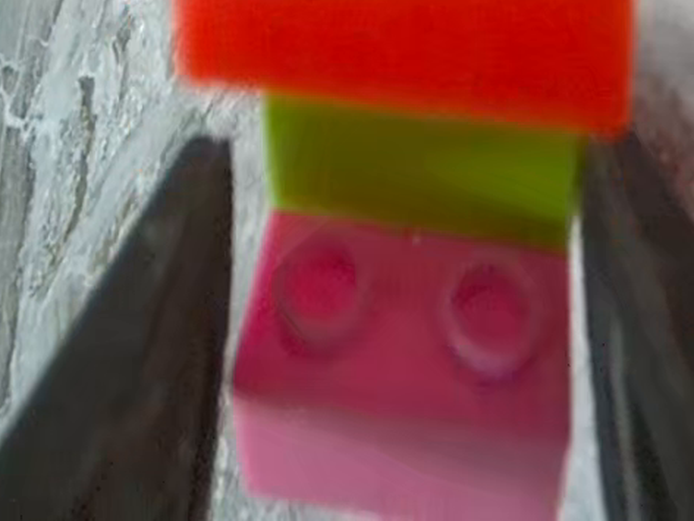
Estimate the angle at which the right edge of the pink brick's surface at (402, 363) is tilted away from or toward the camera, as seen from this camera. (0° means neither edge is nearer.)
4° toward
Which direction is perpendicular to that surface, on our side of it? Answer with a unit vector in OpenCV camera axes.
(-0.11, -0.16, -0.98)
